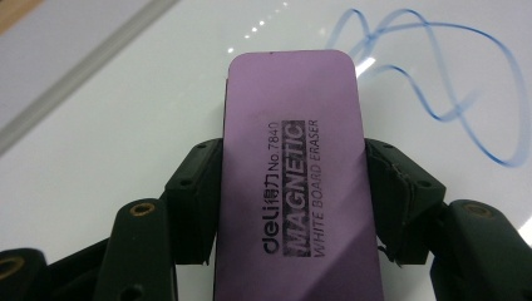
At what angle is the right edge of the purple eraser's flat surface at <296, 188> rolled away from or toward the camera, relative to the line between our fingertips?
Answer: 3° toward
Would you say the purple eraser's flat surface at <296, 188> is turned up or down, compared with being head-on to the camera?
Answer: up
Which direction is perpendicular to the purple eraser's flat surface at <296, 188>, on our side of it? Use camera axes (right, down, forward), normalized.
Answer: [-0.04, -0.32, -0.95]
